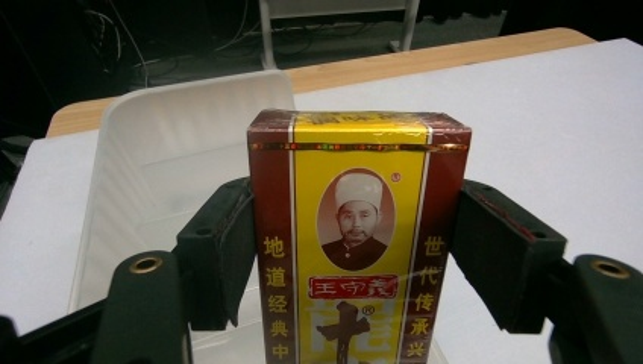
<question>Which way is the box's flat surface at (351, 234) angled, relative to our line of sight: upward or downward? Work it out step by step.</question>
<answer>Normal (right, down, forward): x=0.01, y=0.33, z=-0.94
Result: Down</answer>
